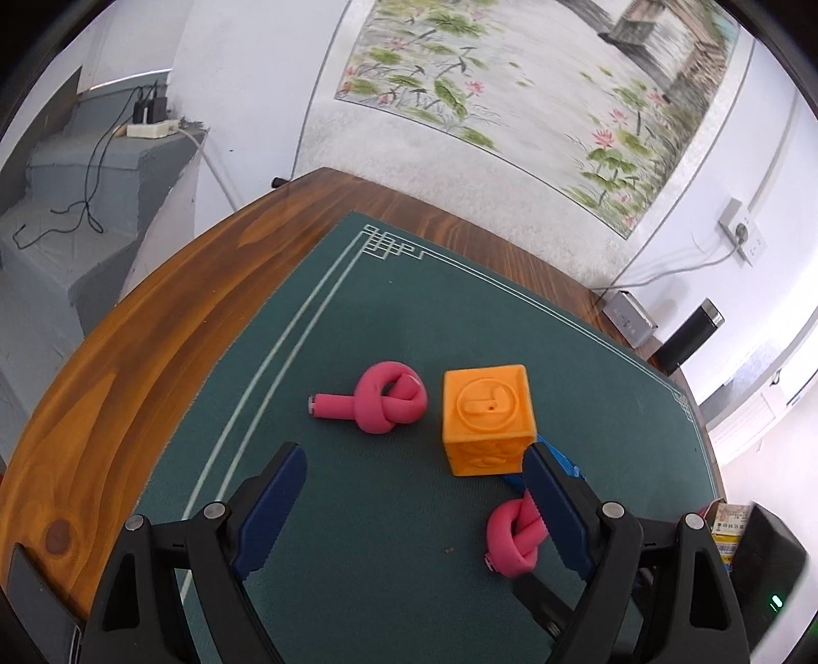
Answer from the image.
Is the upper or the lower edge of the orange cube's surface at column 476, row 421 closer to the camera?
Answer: The lower edge
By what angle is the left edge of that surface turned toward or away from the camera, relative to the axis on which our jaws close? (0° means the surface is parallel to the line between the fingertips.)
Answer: 14 deg away from the camera
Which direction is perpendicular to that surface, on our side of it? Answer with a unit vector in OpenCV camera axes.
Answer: (-0.24, -0.71, -0.66)
